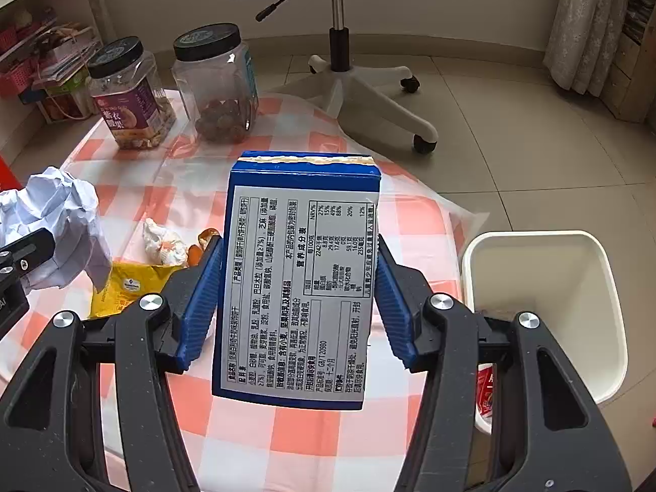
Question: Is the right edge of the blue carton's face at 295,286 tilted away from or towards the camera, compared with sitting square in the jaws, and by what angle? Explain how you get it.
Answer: Normal (right, down, forward): x=0.00, y=-0.08, z=-1.00
Line between the fingertips: x=1.00, y=-0.01, z=0.10
Result: 6 deg towards the camera

